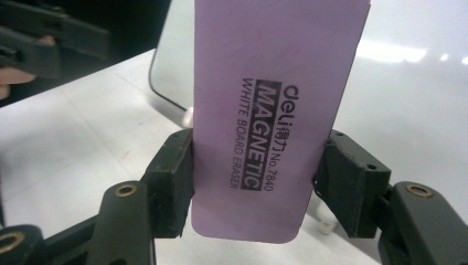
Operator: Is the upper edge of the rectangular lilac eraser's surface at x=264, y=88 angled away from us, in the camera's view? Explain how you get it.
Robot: Normal (right, down, forward): [-0.06, 0.43, -0.90]
Result: No
